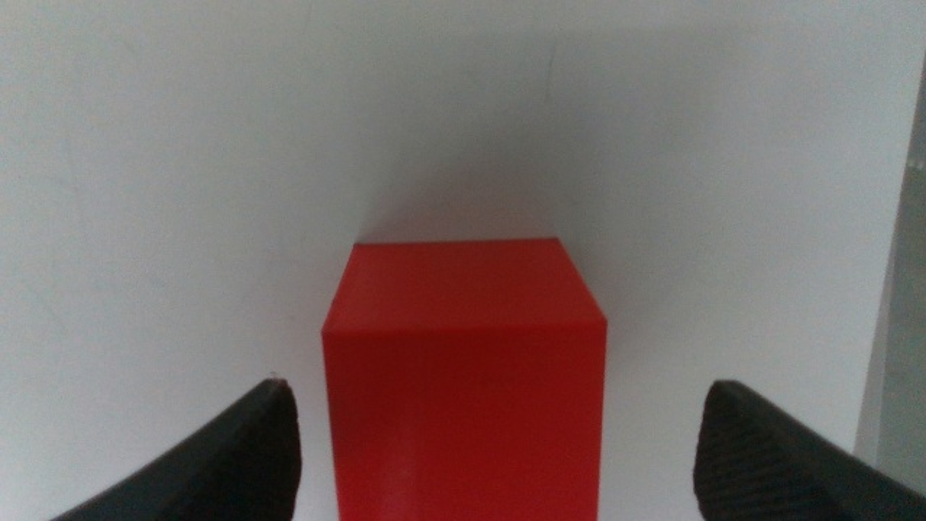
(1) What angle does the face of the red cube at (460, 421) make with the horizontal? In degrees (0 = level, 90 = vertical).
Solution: 2 degrees
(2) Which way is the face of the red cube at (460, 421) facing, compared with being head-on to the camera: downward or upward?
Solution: Downward
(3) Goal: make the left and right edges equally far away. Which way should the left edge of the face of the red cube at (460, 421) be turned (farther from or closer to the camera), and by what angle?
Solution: Turn it farther from the camera by 5 degrees
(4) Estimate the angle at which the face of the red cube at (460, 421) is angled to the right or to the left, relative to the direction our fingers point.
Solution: To the right by 5 degrees
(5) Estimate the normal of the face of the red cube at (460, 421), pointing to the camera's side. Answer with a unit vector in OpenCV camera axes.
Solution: x=0.07, y=0.30, z=-0.95
